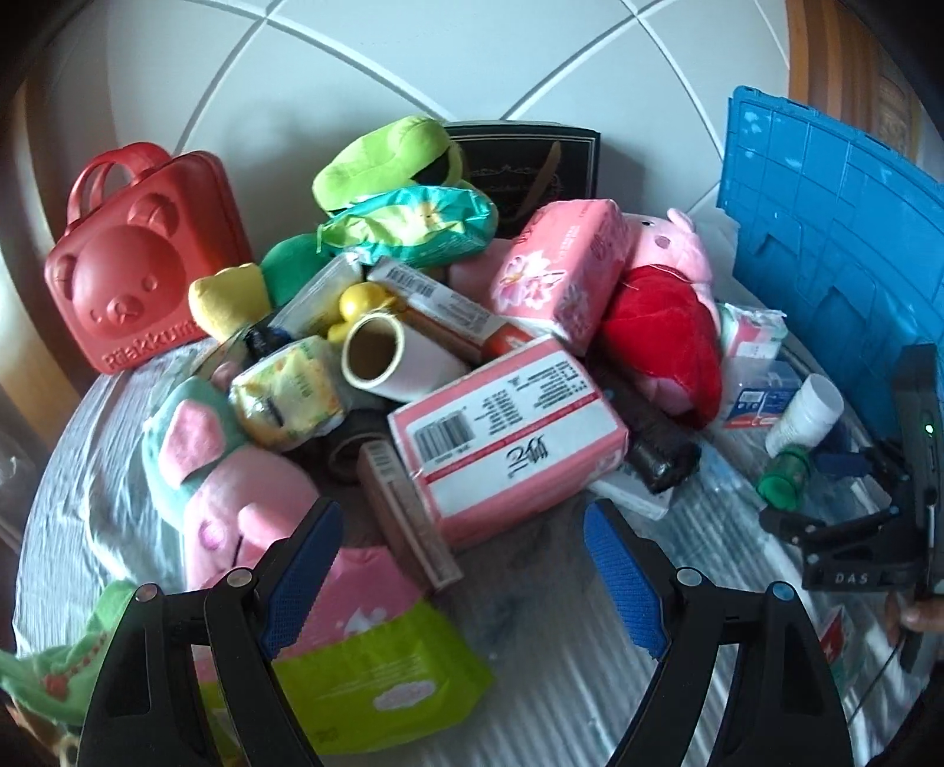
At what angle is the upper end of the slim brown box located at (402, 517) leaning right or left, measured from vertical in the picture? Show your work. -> Ends: upper (366, 442); lower (441, 590)
Result: 27 degrees left.
